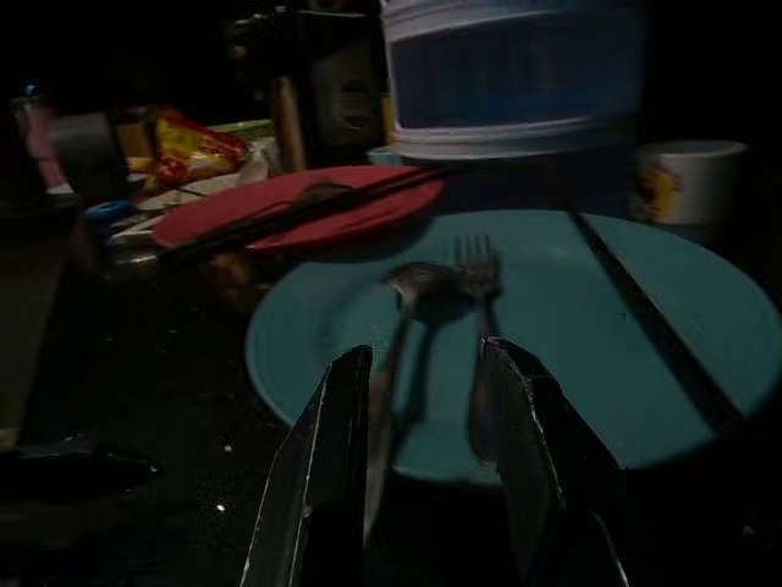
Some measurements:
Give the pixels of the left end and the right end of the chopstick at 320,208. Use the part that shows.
159,260 and 472,160
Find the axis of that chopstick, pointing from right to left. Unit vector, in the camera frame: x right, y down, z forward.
(-0.70, 0.36, -0.62)
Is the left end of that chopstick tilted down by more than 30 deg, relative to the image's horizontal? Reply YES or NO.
NO
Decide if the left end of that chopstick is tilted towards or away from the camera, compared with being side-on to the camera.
towards
